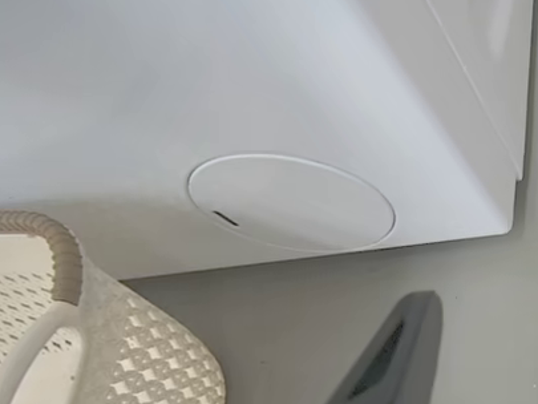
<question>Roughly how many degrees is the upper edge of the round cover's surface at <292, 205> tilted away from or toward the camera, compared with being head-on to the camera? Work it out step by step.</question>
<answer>Normal (right, down, forward): (-0.22, 0.86, -0.45)
Result: toward by 62 degrees</answer>
